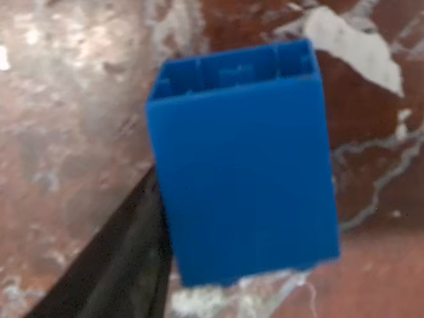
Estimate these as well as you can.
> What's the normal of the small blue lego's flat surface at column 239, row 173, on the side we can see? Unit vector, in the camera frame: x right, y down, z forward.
(-0.06, 0.60, -0.80)
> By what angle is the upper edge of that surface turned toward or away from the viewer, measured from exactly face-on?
Toward by 38 degrees.
